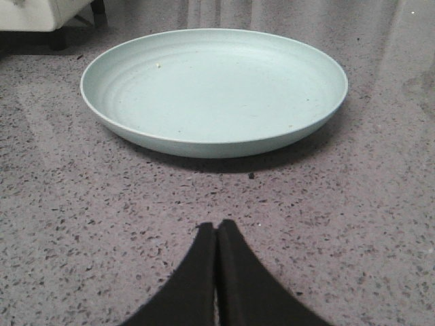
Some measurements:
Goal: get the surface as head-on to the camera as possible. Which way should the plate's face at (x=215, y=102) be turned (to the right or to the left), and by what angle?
0 degrees
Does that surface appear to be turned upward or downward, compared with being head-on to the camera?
up
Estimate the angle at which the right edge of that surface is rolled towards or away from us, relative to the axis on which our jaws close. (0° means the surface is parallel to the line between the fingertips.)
2 degrees away
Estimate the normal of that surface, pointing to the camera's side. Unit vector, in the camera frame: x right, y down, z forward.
x=0.00, y=-0.76, z=-0.65
